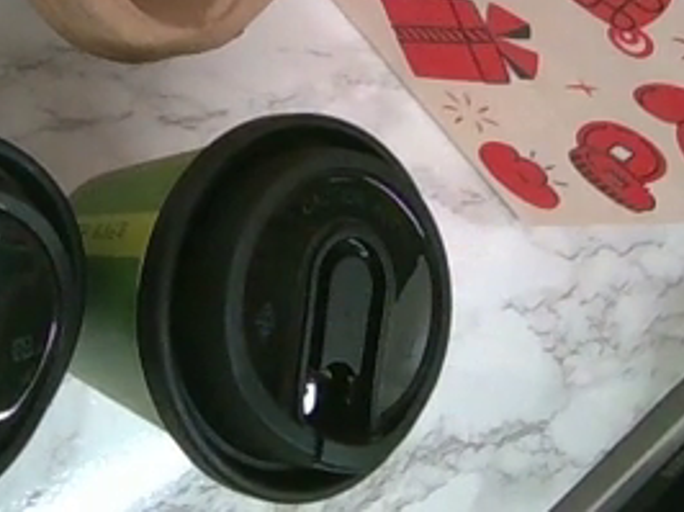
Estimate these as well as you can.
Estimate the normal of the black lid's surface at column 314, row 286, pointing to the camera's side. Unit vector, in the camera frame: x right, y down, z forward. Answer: [0.62, -0.01, -0.79]
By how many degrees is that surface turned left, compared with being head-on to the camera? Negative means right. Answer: -37
